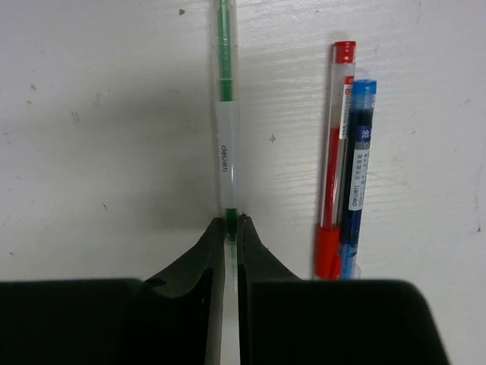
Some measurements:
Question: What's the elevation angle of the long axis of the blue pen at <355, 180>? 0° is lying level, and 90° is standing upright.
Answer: 3°.

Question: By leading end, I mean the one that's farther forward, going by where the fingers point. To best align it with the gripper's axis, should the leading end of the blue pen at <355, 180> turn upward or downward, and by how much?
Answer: Turn it 62° down.

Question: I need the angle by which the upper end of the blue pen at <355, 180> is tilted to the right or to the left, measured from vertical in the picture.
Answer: 6° right.

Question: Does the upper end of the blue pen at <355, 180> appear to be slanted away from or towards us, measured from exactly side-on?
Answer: Towards.

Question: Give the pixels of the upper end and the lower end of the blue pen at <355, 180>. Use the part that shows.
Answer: <365, 80> and <345, 279>

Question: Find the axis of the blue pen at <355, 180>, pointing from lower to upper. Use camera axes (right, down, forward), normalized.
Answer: (-0.05, -0.93, -0.37)

